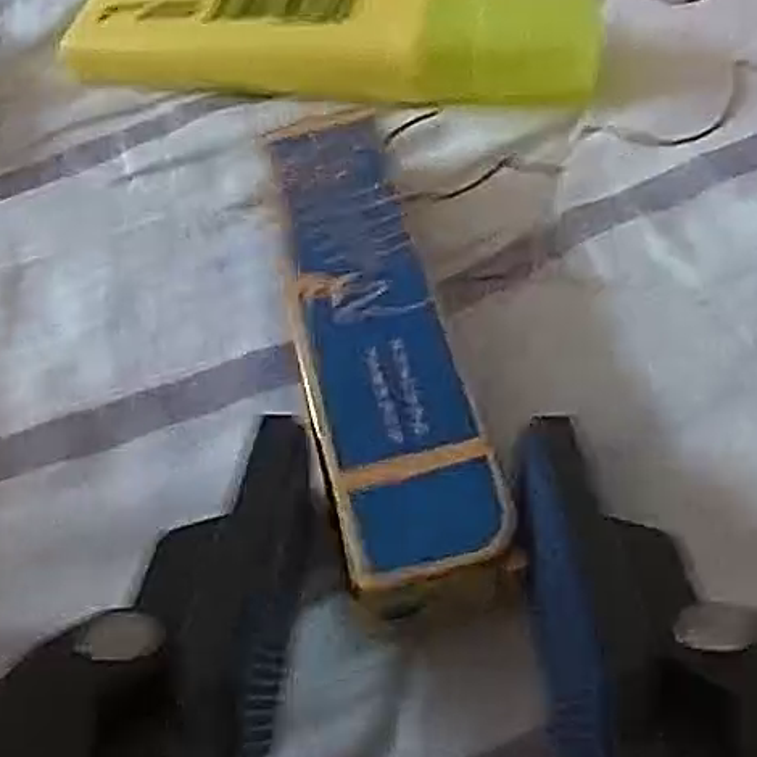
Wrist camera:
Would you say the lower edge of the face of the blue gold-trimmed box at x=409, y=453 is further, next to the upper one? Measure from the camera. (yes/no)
no
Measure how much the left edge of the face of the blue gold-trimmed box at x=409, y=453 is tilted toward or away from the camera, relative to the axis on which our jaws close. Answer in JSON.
{"direction": "away", "degrees": 4}
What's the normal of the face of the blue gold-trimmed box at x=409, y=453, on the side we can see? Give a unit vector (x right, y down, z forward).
(-0.09, -0.60, -0.80)
